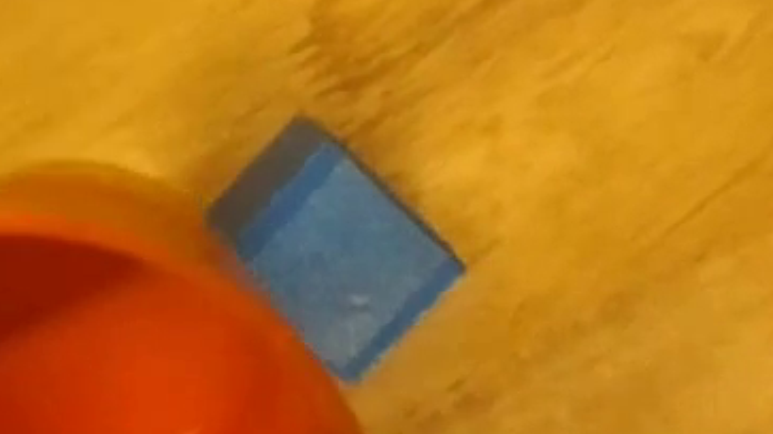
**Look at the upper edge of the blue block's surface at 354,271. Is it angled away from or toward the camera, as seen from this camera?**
toward

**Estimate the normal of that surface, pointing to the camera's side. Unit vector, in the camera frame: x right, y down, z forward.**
x=0.17, y=0.29, z=-0.94

